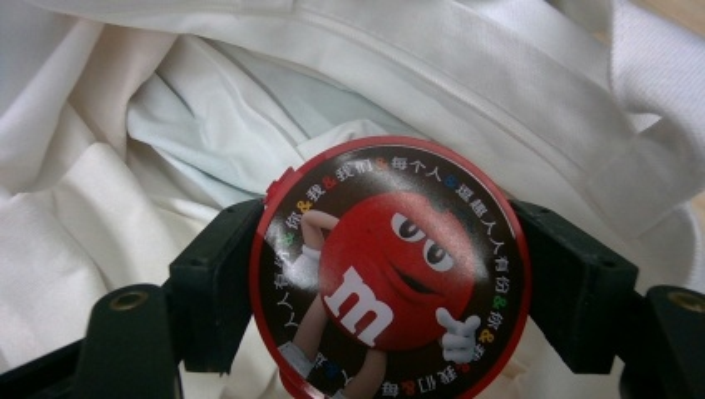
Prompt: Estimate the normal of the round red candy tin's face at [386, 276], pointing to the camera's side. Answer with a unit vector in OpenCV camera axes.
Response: [0.01, -0.04, -1.00]

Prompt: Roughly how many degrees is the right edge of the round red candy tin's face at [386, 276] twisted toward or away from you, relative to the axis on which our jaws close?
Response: 0 degrees.

